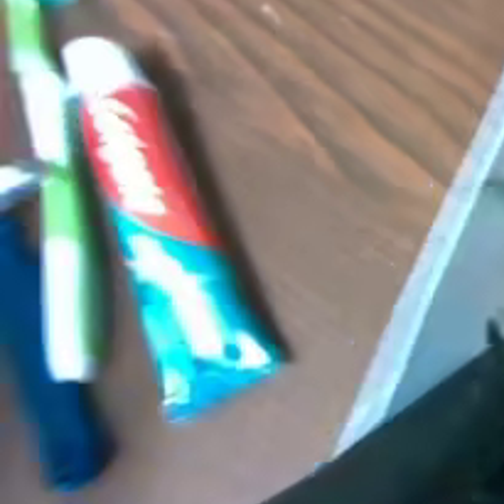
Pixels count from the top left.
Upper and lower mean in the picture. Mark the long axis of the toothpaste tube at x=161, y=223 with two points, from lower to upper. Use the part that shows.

x=222, y=403 and x=97, y=36

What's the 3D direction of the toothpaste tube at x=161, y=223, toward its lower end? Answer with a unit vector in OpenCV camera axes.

x=0.31, y=0.89, z=-0.34

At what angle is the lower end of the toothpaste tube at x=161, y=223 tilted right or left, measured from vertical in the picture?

right by 19 deg

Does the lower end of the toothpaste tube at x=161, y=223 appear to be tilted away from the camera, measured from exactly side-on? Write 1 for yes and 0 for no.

0

